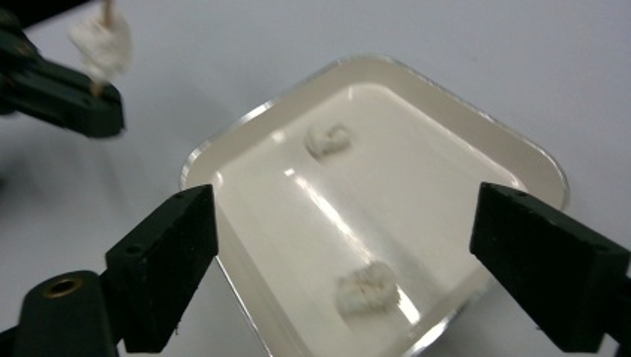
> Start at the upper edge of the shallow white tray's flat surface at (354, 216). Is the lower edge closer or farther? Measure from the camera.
closer
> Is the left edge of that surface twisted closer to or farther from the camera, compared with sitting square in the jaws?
farther
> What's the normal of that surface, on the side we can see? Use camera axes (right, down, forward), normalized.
[-0.19, -0.56, -0.81]
